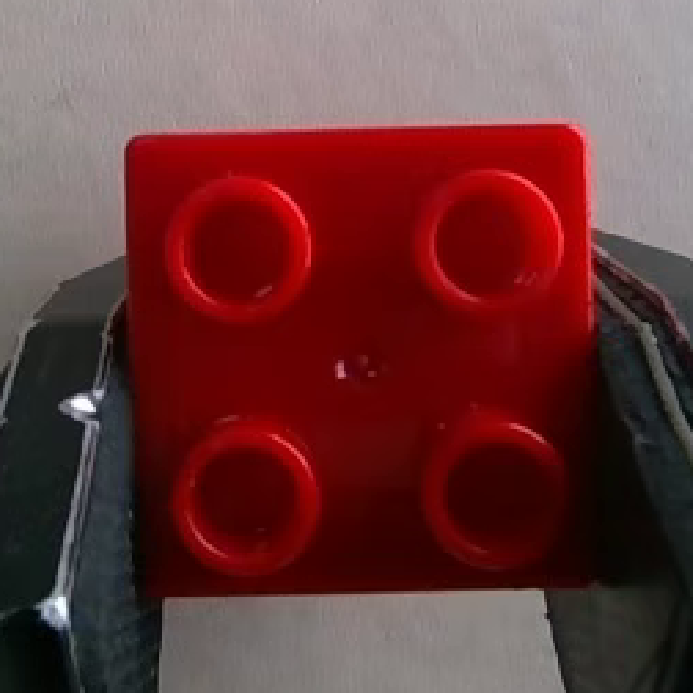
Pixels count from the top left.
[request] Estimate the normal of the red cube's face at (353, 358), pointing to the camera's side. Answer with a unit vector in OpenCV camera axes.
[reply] [0.06, 0.11, -0.99]
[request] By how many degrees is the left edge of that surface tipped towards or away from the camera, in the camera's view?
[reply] Towards the camera by 4°.
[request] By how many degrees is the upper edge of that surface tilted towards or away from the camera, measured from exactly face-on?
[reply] Towards the camera by 7°.
